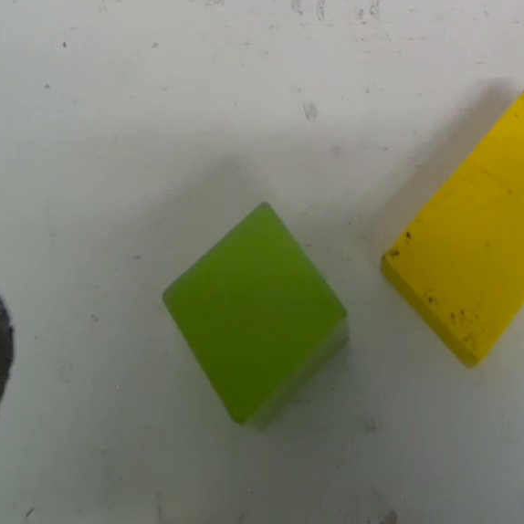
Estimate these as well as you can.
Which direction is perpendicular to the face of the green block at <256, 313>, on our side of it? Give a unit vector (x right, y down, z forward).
x=-0.13, y=-0.26, z=-0.96
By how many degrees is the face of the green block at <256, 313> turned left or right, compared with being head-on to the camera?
Left by 8 degrees.
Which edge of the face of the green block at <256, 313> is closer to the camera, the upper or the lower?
The lower edge.
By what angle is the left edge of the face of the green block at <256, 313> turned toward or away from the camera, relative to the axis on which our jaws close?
Away from the camera by 3 degrees.
